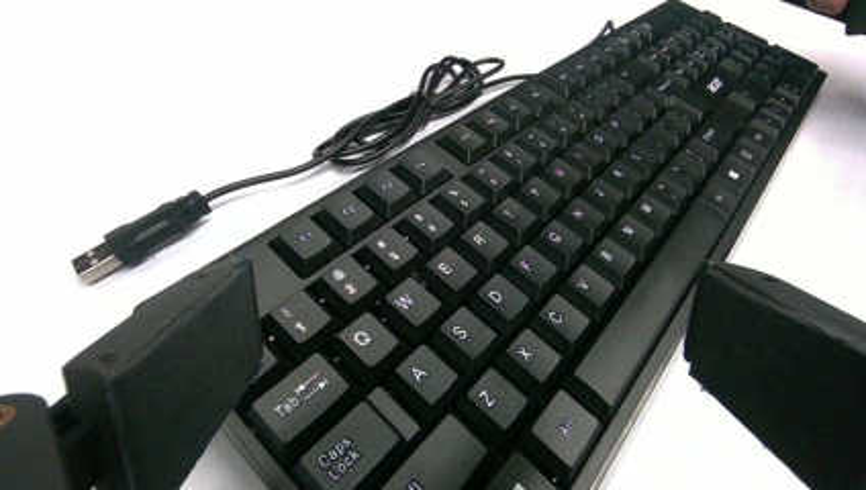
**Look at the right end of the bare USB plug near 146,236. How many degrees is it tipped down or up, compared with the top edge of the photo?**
31° up

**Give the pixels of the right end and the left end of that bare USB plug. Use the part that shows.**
205,200 and 79,275

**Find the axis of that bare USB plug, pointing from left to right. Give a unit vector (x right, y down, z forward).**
(0.67, -0.58, 0.46)

